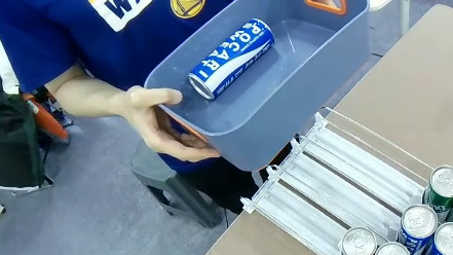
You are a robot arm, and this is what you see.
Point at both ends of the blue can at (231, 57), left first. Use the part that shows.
(196, 90) and (268, 26)
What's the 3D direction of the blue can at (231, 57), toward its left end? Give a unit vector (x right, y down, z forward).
[-0.68, 0.70, -0.20]
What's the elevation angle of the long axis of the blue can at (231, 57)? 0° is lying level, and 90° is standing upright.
1°
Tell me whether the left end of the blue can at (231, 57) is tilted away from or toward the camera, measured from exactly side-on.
Toward
